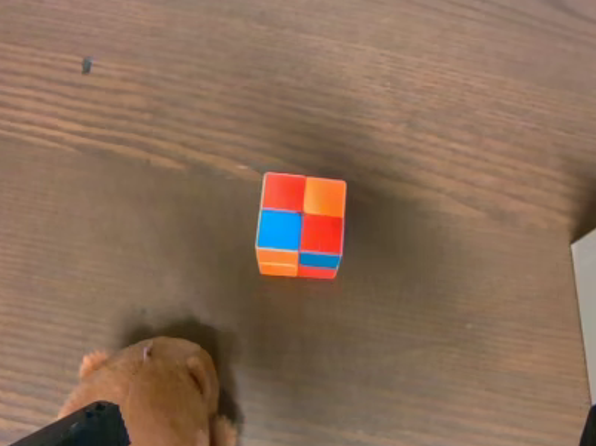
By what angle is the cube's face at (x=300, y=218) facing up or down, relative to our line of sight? Up by 23 degrees
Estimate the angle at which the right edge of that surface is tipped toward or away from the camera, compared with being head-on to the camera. Away from the camera by 1 degree
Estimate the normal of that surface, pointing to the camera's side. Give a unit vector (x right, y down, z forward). [0.02, -0.38, -0.93]
